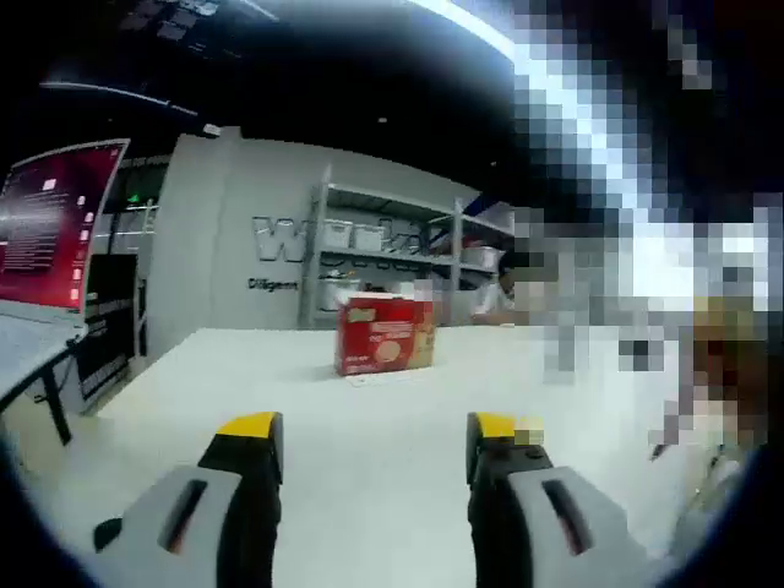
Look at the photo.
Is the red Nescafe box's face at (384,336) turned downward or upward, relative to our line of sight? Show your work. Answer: Normal (right, down, forward): [0.48, 0.08, -0.87]
Result: Downward.
